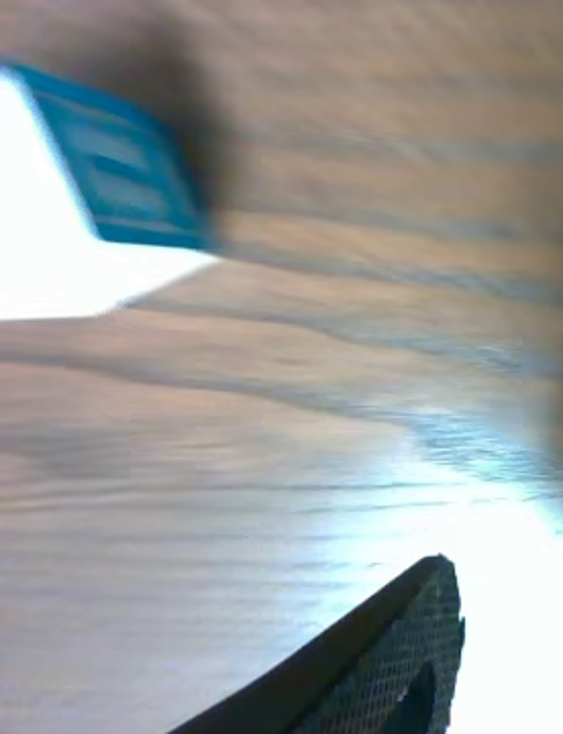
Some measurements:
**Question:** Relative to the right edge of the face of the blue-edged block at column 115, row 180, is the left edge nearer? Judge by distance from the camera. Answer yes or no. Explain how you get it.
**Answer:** Normal (right, down, forward): x=0.79, y=-0.38, z=-0.48
Result: Yes.

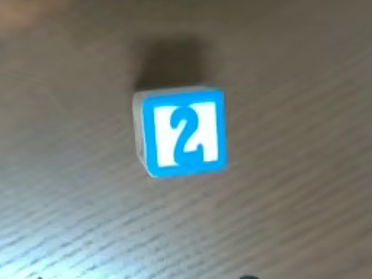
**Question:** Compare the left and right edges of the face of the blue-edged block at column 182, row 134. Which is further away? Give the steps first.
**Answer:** Normal (right, down, forward): x=0.22, y=0.17, z=-0.96
Result: Right.

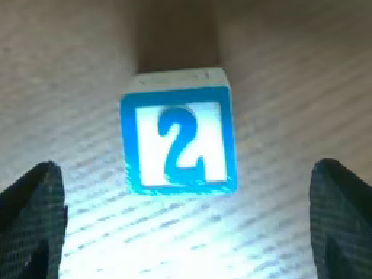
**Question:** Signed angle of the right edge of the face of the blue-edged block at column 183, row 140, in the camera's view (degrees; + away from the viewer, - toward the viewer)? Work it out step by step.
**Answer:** Normal (right, down, forward): x=-0.02, y=0.29, z=-0.96
Result: -1

